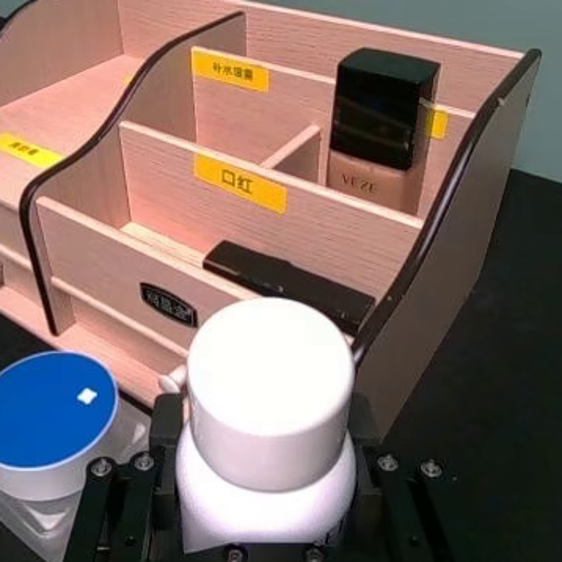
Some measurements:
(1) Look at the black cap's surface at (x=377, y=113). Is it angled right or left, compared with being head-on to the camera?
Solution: Left
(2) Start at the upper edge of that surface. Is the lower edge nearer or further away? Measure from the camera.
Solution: Further away
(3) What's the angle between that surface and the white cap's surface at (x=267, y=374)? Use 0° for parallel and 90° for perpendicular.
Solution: 87 degrees
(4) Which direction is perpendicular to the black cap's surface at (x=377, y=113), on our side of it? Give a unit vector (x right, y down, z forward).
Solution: [-0.47, 0.56, -0.68]
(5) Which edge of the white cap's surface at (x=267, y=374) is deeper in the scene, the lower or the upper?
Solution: Upper
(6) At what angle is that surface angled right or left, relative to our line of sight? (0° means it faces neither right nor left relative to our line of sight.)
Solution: Right by 1 degree
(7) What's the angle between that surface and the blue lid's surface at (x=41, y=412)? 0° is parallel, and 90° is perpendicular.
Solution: 3 degrees
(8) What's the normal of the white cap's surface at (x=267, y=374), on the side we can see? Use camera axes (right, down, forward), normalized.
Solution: [0.03, -0.72, -0.69]
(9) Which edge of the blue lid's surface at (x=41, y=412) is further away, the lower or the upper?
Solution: Upper
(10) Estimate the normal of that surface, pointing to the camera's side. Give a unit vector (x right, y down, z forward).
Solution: [0.01, -0.76, -0.65]
